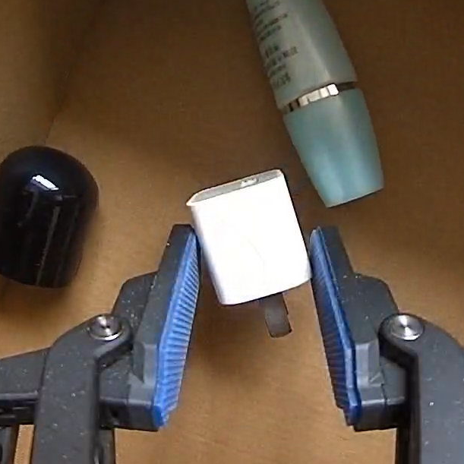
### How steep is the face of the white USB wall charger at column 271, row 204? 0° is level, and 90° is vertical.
15°

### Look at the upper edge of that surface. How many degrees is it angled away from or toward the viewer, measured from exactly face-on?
Away from the viewer by 4°

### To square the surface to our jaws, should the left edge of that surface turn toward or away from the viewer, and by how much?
Turn it away from the viewer by 3°

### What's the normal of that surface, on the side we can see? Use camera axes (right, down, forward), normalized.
[0.01, -0.02, -1.00]

